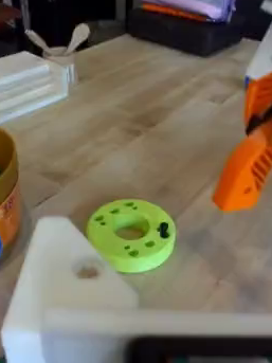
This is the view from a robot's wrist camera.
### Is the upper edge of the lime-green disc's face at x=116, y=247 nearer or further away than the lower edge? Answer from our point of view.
Further away.

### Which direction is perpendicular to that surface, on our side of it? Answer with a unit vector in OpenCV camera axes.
(0.01, -0.80, -0.60)

